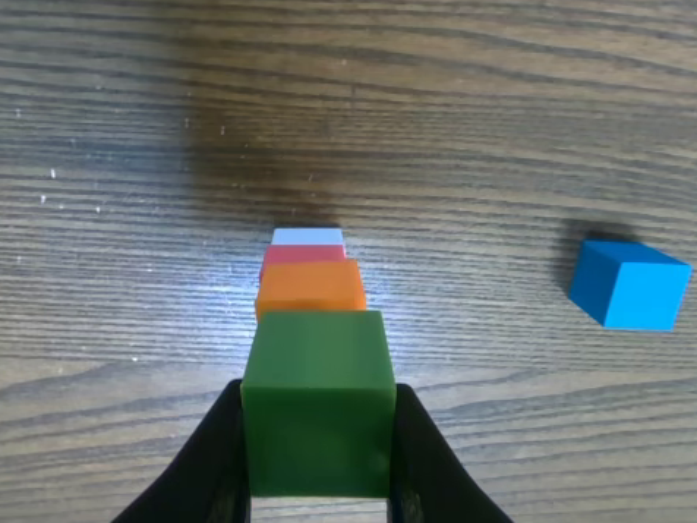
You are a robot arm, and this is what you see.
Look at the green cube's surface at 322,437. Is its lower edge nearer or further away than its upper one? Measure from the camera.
Further away

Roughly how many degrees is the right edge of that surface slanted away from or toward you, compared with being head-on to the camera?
0 degrees

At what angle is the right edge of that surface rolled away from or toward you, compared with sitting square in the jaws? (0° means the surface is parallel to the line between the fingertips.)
Away by 1 degree

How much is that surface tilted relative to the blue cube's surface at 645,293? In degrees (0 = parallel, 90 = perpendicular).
5 degrees

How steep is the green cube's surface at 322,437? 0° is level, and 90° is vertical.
5 degrees

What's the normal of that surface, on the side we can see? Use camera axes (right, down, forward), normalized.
x=0.06, y=0.22, z=-0.97

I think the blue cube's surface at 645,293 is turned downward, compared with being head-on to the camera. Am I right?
Yes

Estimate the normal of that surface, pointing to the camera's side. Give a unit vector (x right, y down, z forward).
x=0.05, y=0.31, z=-0.95

